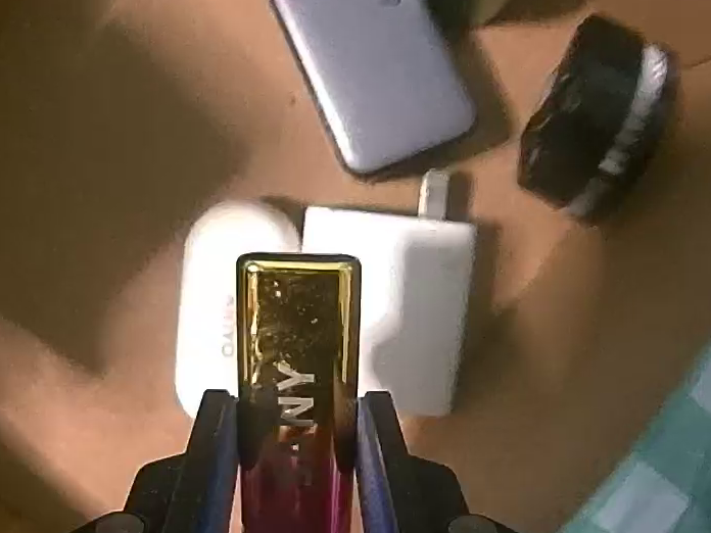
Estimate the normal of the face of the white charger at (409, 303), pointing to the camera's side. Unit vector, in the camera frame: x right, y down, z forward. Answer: (-0.02, 0.07, -1.00)
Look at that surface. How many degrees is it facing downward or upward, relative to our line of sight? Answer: 7 deg downward
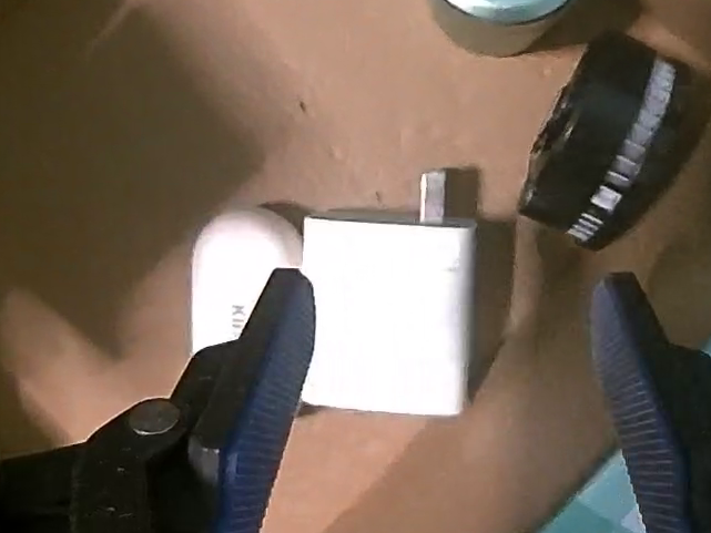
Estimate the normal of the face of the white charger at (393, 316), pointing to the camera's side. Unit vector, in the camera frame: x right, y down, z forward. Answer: (-0.18, 0.15, -0.97)
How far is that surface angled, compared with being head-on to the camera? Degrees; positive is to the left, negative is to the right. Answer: 7
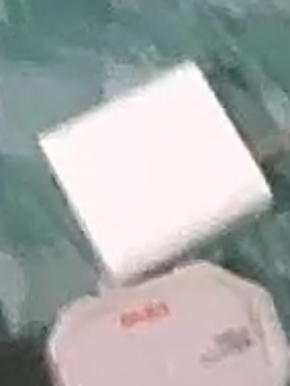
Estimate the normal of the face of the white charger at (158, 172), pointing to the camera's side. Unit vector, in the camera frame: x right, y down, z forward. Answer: (-0.04, -0.28, -0.96)
